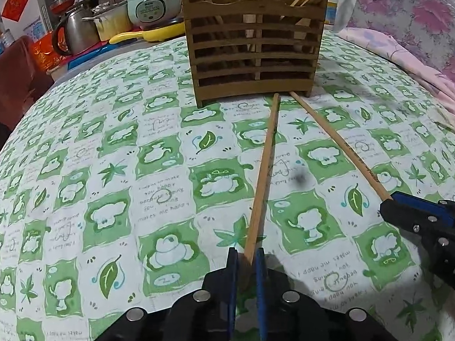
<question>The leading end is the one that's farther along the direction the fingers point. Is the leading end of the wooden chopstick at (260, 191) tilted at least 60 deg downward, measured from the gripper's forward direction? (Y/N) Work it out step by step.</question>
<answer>Ends: upper (276, 93); lower (242, 290)
Axis, lower to upper (right, down, forward): [0.23, -0.75, 0.63]
Fingers: [0.08, -0.13, 0.99]
Result: N</answer>
